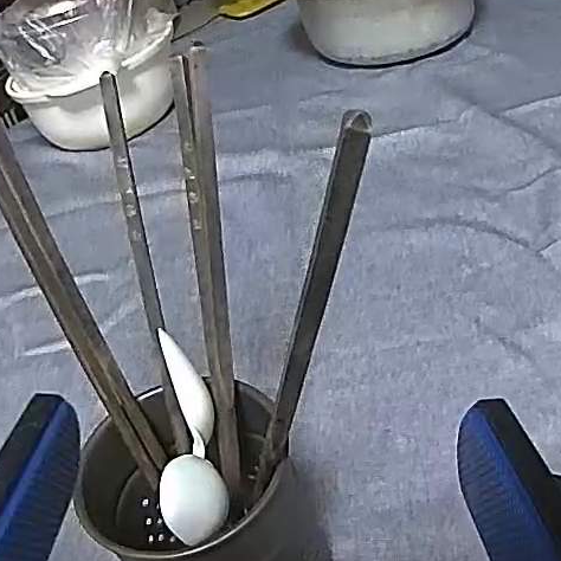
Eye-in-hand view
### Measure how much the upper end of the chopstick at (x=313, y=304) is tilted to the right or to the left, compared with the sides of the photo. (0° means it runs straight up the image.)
Right by 15 degrees.

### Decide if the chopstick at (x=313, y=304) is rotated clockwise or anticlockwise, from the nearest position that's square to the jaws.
Clockwise.

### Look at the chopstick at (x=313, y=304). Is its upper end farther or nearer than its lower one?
Nearer.

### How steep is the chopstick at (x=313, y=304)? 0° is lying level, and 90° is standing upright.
67 degrees.

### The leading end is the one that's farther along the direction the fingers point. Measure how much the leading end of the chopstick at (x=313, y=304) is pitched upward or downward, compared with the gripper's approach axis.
Down by 66 degrees.

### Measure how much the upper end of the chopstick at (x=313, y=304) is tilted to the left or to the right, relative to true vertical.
Right by 22 degrees.

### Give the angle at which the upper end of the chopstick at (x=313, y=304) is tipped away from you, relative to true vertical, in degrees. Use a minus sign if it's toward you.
-9

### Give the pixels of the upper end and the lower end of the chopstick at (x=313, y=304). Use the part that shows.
(x=362, y=111) and (x=260, y=496)

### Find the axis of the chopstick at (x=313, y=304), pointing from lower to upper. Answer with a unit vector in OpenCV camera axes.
x=0.15, y=-0.71, z=-0.69

